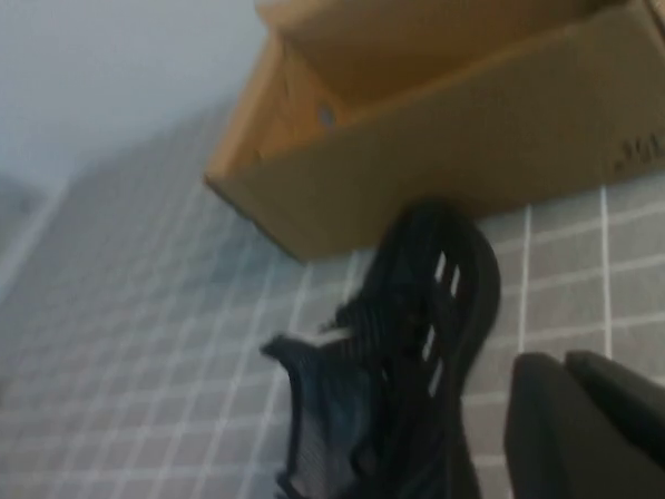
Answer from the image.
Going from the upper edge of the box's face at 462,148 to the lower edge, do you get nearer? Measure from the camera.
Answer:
no
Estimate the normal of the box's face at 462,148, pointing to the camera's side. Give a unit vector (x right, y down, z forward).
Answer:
[-0.15, 0.84, -0.53]
